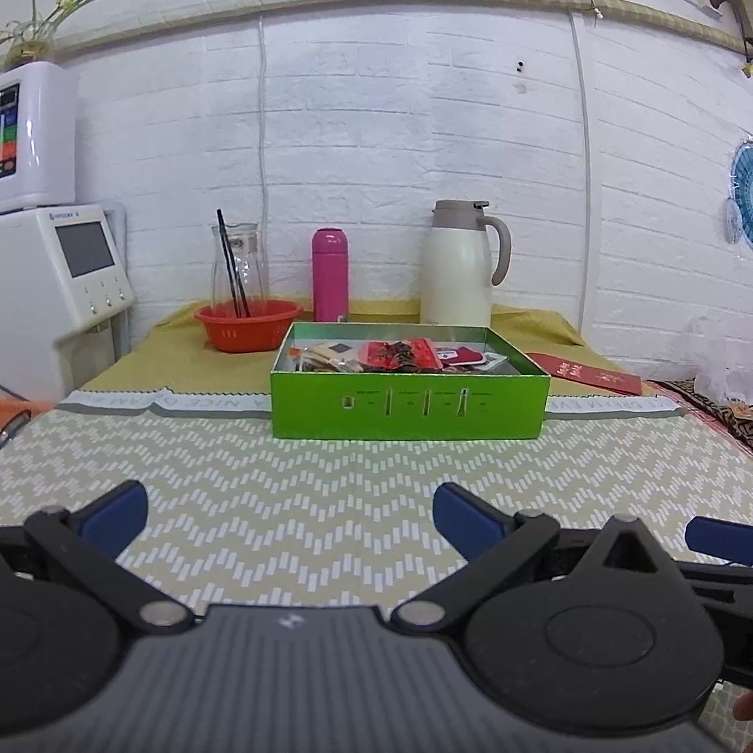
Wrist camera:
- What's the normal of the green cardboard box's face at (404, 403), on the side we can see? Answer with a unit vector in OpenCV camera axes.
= (0.08, 0.35, -0.93)
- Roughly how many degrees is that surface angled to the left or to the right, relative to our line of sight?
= Right by 8 degrees
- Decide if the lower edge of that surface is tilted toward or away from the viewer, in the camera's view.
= Away
